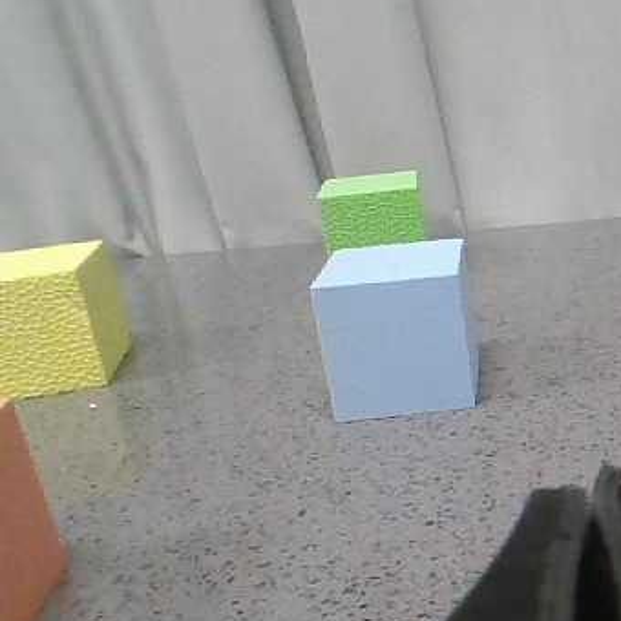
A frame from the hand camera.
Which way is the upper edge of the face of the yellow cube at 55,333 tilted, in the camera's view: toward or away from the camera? toward the camera
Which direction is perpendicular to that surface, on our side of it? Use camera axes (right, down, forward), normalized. [0.02, 0.30, -0.95]
